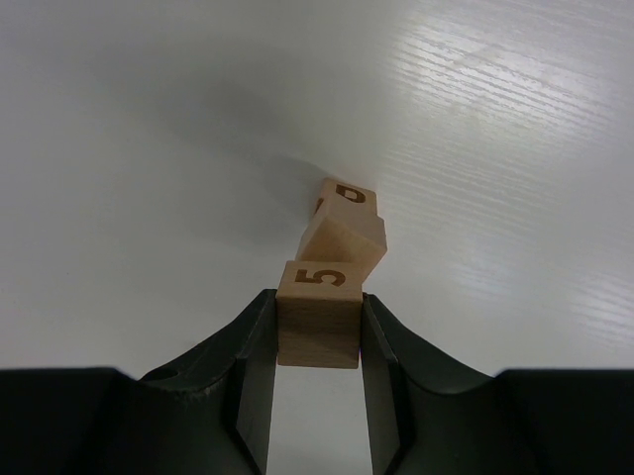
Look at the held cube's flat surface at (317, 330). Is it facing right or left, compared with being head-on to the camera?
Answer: Left
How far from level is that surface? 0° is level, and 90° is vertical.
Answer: 6°
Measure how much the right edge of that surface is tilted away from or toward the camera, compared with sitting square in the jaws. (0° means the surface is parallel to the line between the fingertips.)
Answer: Toward by 8°
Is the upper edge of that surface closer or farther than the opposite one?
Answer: Closer
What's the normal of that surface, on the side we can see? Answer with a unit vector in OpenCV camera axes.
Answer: [-0.14, 0.37, -0.92]
